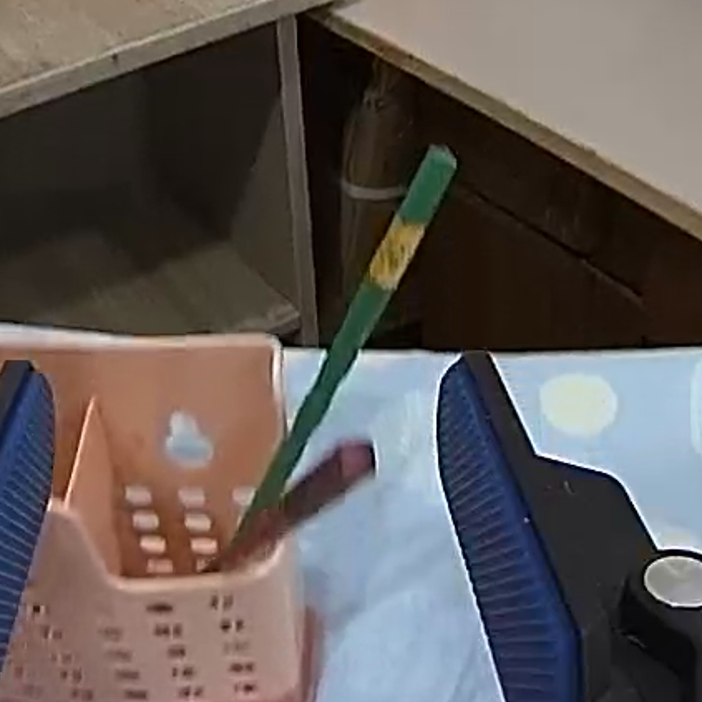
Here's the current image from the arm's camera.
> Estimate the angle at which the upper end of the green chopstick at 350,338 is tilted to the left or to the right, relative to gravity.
32 degrees to the right
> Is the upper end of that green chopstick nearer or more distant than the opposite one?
nearer
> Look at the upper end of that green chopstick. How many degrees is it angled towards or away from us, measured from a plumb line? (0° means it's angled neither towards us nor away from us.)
17 degrees away from us
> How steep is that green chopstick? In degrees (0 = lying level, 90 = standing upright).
55 degrees
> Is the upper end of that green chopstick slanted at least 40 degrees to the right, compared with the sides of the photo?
nope
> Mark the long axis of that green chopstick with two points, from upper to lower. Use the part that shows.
446,148 and 249,525
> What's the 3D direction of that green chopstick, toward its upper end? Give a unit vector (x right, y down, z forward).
(0.42, -0.82, -0.39)
